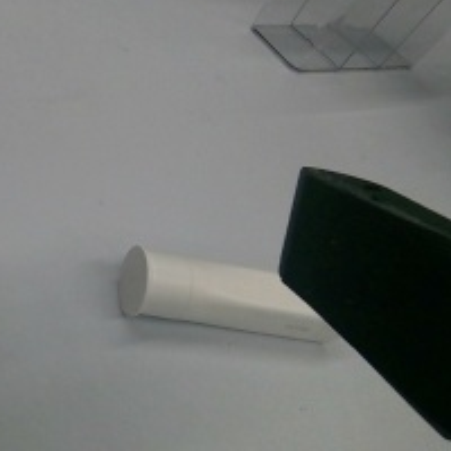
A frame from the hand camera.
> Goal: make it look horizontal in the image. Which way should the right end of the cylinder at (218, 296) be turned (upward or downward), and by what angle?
Turn it up by 12°.
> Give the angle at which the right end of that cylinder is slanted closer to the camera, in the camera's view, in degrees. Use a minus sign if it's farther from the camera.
-36
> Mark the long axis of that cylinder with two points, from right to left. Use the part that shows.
(334, 320) and (119, 275)
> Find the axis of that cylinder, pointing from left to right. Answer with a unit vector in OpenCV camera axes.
(0.81, 0.20, 0.56)
